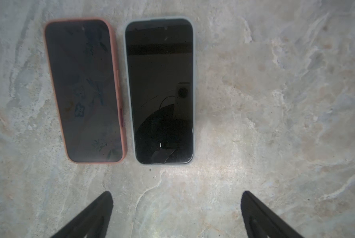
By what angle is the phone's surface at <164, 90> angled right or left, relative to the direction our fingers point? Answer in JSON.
{"direction": "left", "degrees": 3}
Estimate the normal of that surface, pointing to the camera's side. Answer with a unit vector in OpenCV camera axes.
x=-0.02, y=0.18, z=-0.98
